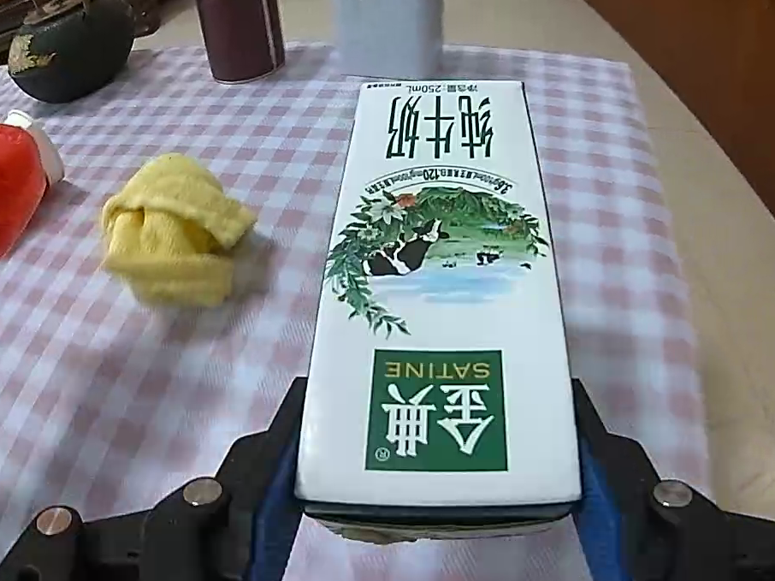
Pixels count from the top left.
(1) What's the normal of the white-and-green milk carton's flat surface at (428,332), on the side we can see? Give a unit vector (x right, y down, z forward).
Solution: (-0.09, -0.56, -0.83)
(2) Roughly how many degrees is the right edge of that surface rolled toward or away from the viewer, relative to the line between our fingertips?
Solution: Toward the viewer by 2°
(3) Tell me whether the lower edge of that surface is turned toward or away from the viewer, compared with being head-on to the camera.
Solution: Toward the viewer
